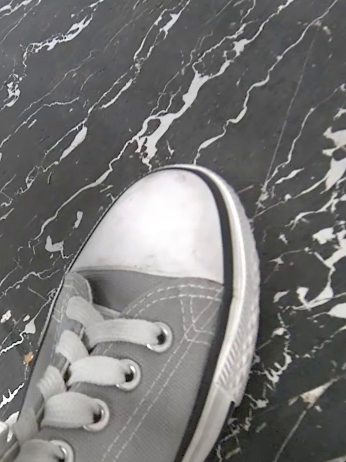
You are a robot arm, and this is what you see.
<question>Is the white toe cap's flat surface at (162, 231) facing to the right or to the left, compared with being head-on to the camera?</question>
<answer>to the left</answer>
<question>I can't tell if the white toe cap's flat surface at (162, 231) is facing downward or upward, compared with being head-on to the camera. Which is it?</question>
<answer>upward</answer>
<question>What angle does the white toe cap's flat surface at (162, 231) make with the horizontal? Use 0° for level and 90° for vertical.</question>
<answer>2°</answer>
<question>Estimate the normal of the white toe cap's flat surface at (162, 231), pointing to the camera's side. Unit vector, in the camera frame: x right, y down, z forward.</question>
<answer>(-0.29, -0.58, -0.76)</answer>
